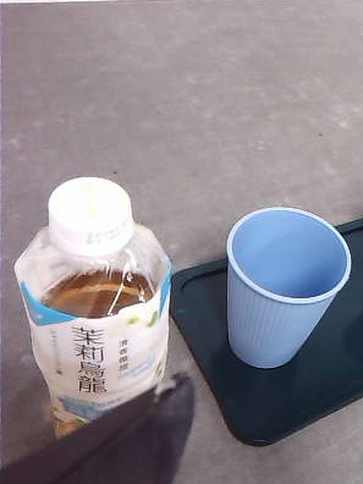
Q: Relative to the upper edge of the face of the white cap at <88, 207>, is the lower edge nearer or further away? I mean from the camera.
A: Nearer.
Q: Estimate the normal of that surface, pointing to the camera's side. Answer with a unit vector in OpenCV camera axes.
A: x=0.11, y=-0.41, z=-0.91
